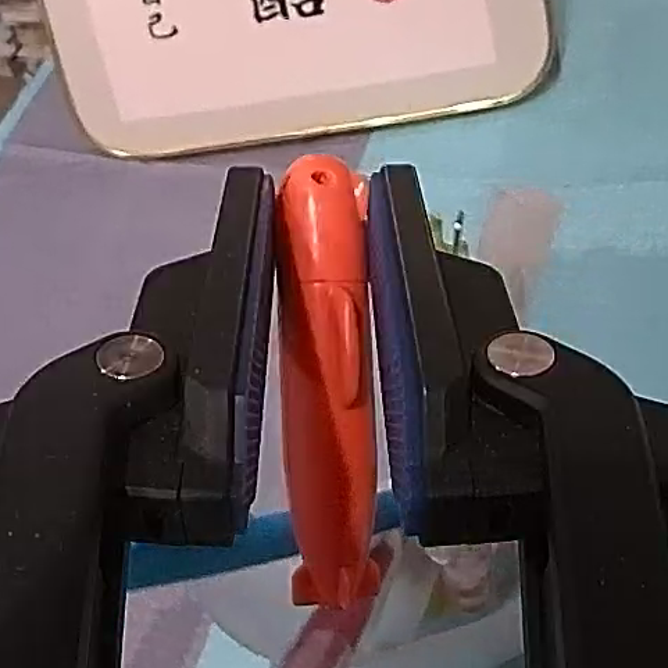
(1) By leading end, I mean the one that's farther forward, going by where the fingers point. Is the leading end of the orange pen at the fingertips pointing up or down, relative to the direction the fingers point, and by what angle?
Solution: Up by 58 deg.
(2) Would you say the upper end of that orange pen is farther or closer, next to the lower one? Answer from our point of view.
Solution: Closer.
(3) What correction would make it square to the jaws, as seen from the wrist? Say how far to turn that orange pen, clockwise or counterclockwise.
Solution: Turn it clockwise by 3 deg.
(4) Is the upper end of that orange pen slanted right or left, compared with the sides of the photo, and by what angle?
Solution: Left by 2 deg.
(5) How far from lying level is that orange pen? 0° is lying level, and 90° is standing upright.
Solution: 35 deg.
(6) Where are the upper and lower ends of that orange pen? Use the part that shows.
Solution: <319, 154> and <338, 606>
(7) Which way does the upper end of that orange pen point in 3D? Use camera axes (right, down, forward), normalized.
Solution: (-0.04, -0.99, -0.13)
